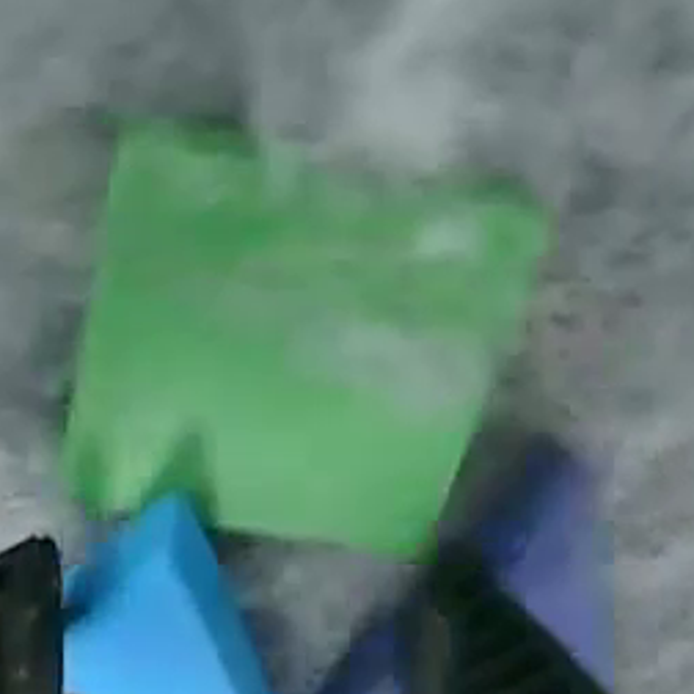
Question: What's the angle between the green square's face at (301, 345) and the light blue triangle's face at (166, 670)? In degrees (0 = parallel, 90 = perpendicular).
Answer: 13 deg

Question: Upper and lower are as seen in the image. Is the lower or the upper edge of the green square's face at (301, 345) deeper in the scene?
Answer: lower

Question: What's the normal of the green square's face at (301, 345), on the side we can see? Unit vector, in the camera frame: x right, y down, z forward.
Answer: (0.14, 0.48, -0.87)

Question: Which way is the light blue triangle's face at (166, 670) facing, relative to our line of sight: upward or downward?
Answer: down

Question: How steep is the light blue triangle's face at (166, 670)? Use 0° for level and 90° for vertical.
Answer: 10 deg

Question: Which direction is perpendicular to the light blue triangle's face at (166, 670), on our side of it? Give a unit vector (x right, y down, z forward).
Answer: (0.02, 0.64, -0.77)

